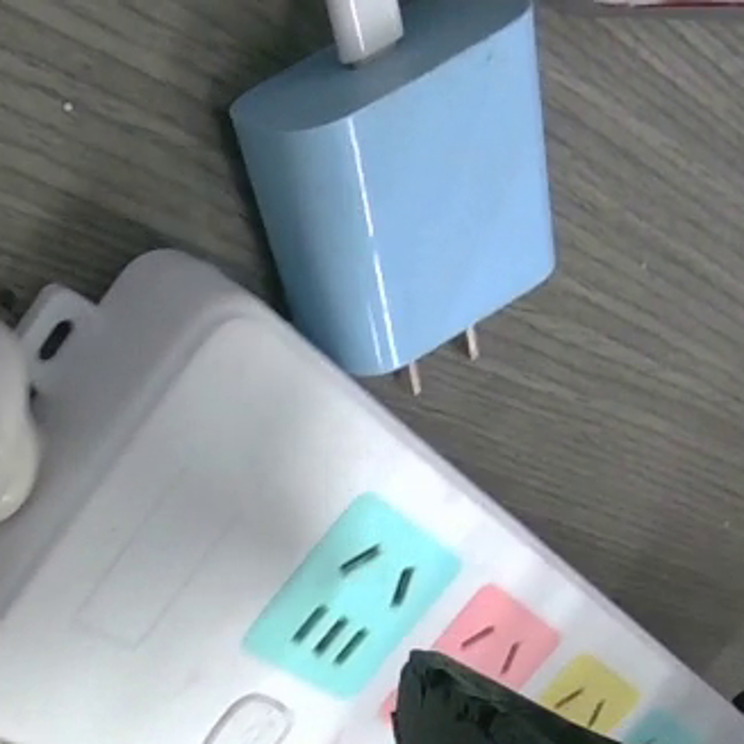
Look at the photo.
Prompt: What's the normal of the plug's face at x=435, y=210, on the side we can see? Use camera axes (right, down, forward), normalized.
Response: [0.56, 0.36, -0.75]

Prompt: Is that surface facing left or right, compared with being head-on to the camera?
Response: Right

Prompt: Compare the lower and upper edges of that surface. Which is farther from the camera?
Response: Lower

